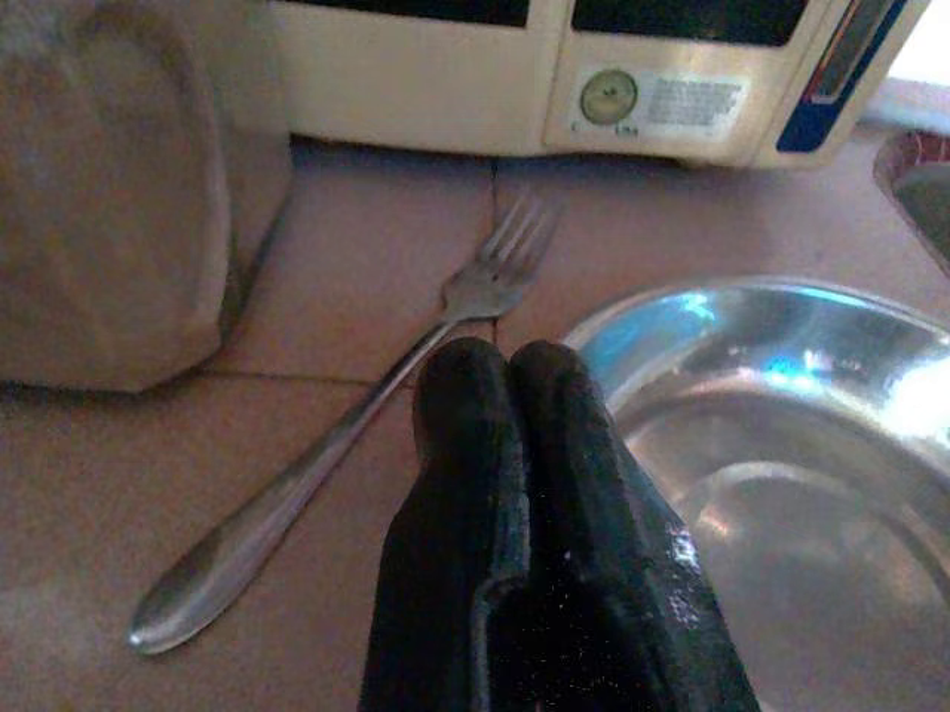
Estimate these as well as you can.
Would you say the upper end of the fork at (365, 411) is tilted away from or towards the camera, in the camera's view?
Away from the camera.
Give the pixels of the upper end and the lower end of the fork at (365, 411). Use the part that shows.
(554, 210) and (138, 652)
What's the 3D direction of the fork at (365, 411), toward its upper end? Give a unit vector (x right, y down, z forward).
(0.53, -0.62, 0.58)
